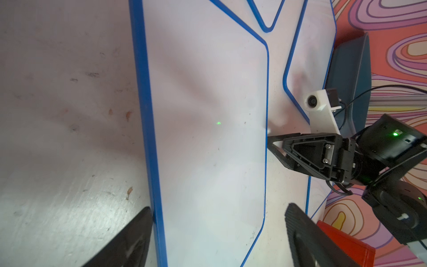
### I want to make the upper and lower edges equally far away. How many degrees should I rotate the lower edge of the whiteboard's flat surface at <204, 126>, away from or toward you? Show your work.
Normal (right, down, forward): x=0.63, y=0.13, z=-0.77
Result: Turn it 7 deg toward me

